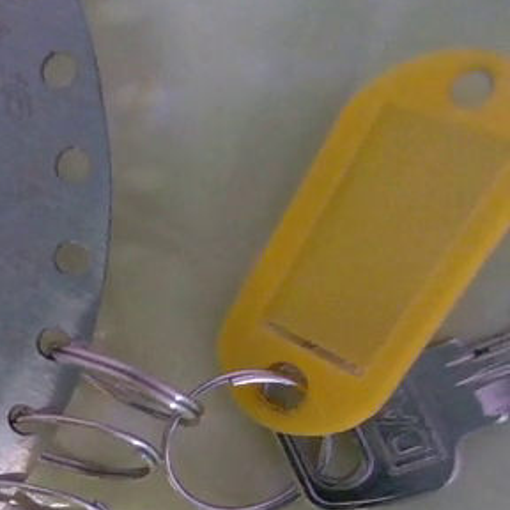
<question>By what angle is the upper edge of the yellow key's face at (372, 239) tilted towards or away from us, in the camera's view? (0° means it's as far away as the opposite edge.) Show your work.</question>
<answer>Normal (right, down, forward): x=-0.18, y=0.06, z=-0.98
Result: 3 degrees towards us</answer>
